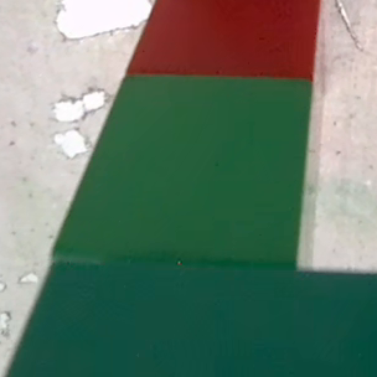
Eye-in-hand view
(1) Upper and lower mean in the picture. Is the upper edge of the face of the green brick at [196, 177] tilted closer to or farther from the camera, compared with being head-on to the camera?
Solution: farther from the camera
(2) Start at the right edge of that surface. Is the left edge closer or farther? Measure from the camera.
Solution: farther
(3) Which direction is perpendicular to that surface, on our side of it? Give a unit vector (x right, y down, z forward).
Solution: [-0.10, -0.73, -0.67]
